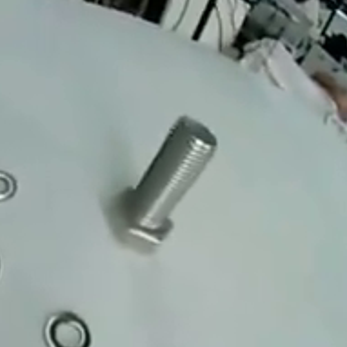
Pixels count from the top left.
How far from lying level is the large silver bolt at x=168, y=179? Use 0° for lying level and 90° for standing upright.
88°
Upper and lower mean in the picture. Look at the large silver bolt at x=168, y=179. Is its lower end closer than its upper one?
No
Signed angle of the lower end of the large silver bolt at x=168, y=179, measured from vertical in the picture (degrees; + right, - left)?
-31
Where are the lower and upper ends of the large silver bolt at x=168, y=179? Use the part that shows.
x=133, y=235 and x=201, y=123
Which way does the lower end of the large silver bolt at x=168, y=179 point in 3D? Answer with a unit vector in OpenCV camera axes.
(-0.48, 0.72, 0.50)
